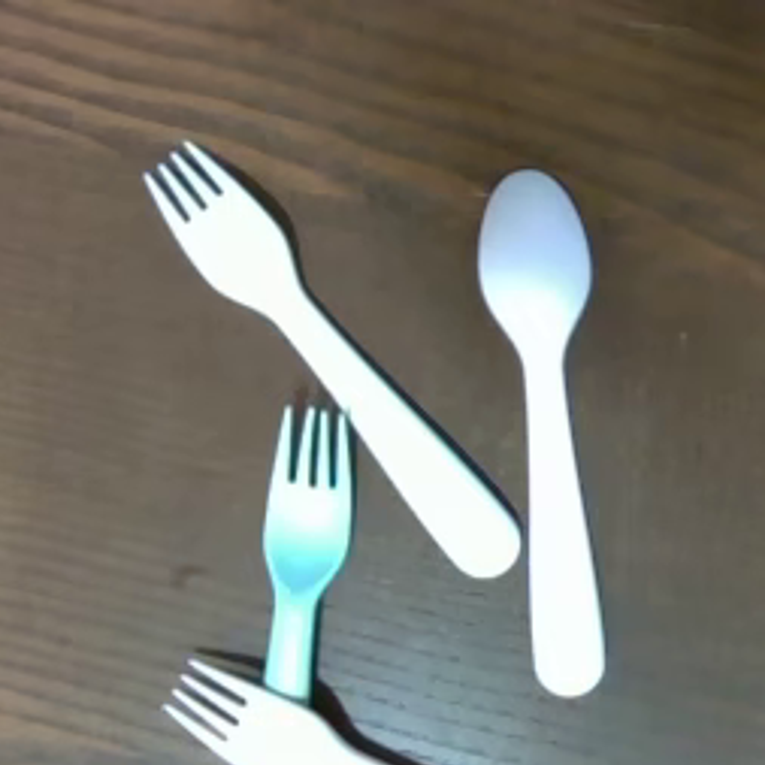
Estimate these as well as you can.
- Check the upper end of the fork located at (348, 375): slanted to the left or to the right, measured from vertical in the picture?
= to the left
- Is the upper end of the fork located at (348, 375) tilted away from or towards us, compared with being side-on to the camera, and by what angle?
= 11 degrees away from us
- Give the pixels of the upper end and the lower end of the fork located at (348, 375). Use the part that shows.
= (165, 157) and (509, 567)
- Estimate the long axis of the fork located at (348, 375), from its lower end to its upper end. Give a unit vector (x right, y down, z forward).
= (-0.63, -0.76, 0.15)
